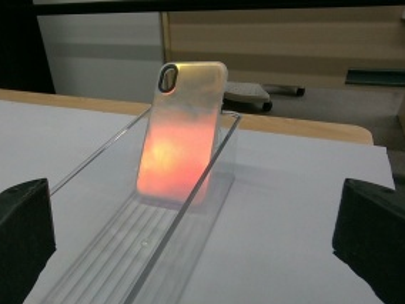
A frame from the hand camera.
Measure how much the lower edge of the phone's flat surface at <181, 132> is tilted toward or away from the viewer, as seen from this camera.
15 degrees toward the viewer
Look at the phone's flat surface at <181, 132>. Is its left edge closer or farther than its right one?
farther
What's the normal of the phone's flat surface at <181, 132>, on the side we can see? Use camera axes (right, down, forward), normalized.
(-0.19, -0.19, -0.96)
